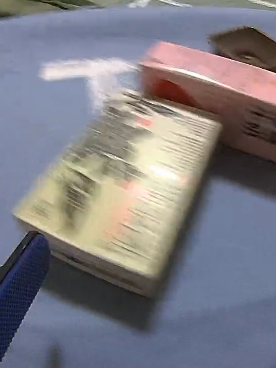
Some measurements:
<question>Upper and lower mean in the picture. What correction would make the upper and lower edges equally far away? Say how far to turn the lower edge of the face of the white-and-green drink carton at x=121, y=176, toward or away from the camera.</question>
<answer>turn it 39° away from the camera</answer>
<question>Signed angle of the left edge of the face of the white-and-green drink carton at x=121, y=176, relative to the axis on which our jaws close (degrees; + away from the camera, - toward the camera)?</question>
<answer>-5</answer>
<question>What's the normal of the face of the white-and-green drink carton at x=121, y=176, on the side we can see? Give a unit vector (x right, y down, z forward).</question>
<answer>x=0.02, y=-0.62, z=-0.79</answer>
